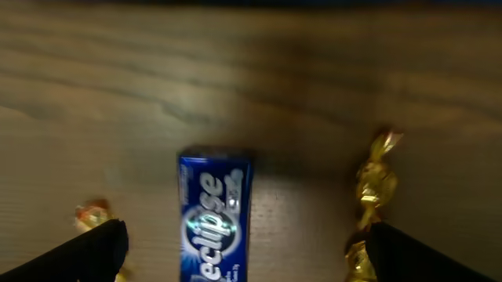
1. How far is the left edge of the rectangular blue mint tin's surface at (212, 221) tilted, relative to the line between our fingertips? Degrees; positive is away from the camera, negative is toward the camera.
1
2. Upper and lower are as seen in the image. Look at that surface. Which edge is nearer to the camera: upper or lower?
upper
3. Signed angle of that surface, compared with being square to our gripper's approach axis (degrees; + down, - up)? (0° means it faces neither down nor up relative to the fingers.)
-17
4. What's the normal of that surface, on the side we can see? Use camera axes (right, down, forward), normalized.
x=-0.02, y=0.19, z=-0.98
